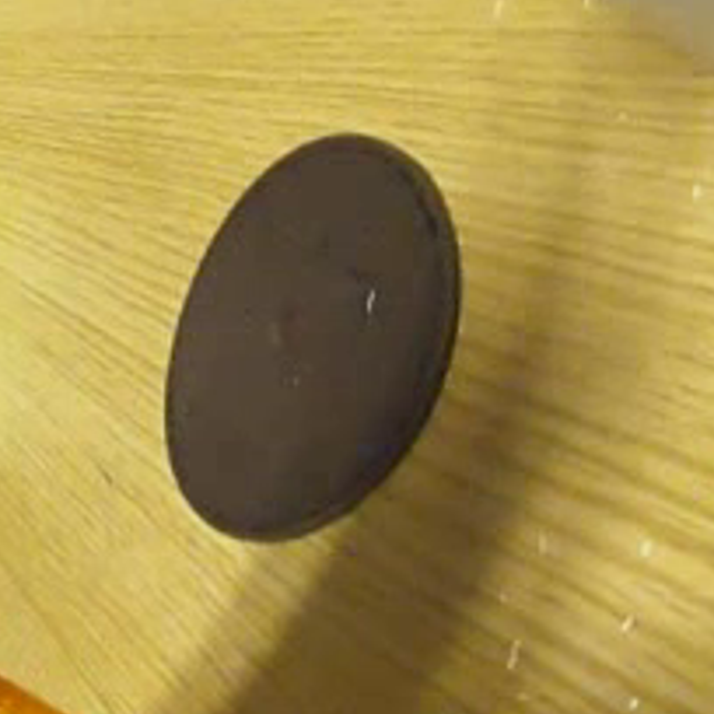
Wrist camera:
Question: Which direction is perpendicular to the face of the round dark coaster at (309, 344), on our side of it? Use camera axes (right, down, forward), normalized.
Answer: [-0.69, -0.21, -0.69]

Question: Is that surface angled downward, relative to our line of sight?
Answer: No

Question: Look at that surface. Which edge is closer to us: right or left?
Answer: The right edge

